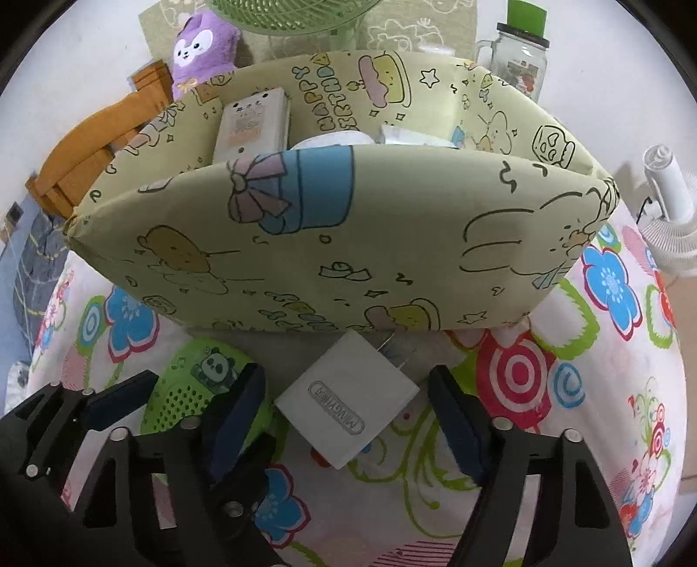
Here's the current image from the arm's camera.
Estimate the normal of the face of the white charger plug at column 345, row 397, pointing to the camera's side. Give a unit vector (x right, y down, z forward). x=-0.07, y=-0.50, z=-0.86
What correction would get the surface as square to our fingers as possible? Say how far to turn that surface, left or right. turn it 6° right
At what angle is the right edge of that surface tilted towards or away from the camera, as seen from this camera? 5° towards the camera
